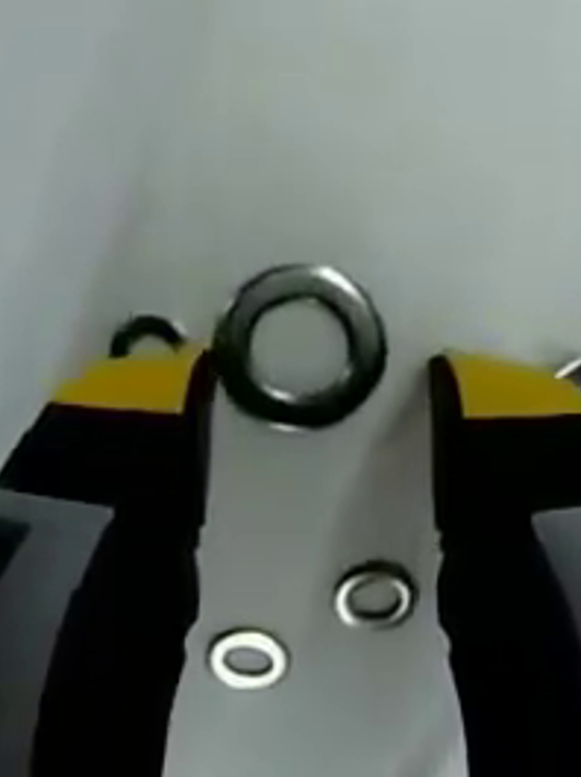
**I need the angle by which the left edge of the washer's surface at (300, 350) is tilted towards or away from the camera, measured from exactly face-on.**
Away from the camera by 2°

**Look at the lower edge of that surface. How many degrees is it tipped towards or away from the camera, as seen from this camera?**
Away from the camera by 7°

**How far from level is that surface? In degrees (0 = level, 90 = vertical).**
0°

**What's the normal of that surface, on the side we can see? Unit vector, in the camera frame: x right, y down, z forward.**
x=-0.05, y=0.18, z=-0.98

